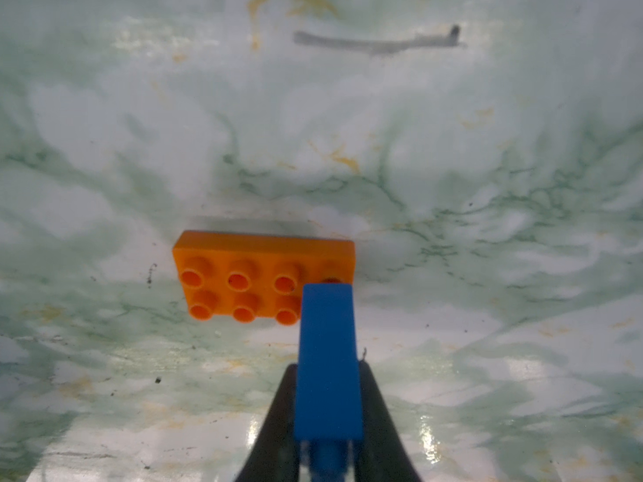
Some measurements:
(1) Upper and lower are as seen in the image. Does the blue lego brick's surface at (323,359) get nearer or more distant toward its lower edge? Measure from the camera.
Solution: nearer
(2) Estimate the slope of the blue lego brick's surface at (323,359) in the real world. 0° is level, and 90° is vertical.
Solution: 80°
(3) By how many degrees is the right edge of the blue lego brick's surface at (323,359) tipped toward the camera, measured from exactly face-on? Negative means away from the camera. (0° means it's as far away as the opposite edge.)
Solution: -3
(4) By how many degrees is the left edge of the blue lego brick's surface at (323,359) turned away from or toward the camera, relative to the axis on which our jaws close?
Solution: toward by 2°
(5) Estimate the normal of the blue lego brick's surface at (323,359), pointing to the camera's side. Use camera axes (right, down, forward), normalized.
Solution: (0.05, -0.66, -0.75)
